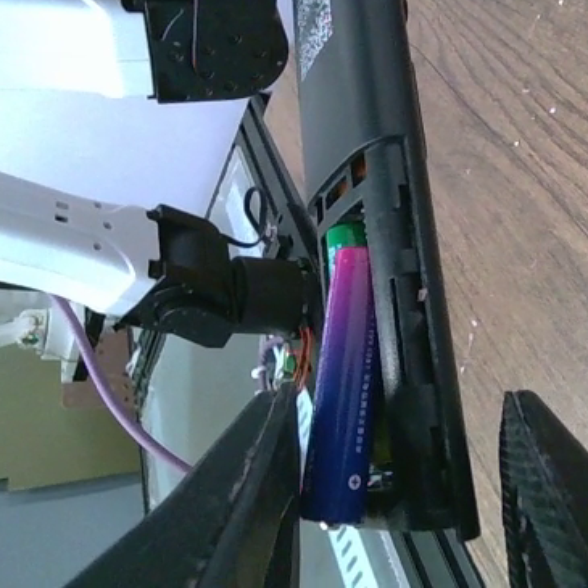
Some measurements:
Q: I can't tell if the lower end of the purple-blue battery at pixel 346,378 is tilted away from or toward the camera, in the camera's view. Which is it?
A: Toward the camera
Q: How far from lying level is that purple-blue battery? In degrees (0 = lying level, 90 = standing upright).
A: 9°
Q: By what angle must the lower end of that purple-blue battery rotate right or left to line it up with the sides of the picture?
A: Turn it right by 5°
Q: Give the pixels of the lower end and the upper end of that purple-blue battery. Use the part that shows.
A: 333,524 and 357,246
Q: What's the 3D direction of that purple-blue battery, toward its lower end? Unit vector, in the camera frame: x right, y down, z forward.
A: x=-0.11, y=0.95, z=-0.29
